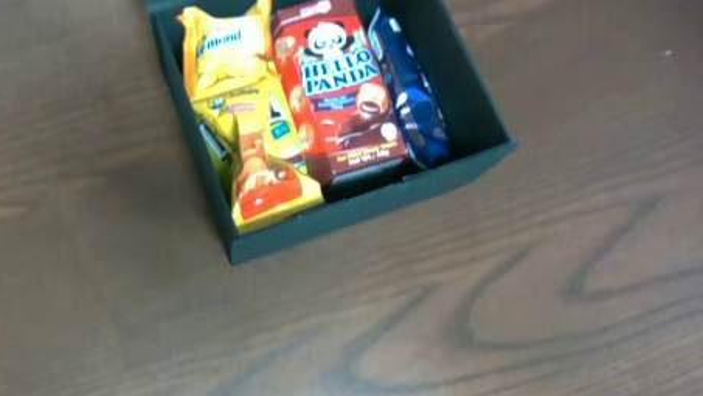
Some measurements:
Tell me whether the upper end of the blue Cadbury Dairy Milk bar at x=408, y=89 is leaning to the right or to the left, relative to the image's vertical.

To the left

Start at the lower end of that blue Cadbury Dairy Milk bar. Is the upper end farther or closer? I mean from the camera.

Farther

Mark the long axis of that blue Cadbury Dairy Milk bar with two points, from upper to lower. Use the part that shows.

x=376, y=10 and x=438, y=164

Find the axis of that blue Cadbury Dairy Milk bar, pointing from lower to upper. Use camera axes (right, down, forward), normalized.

(-0.33, -0.91, 0.25)

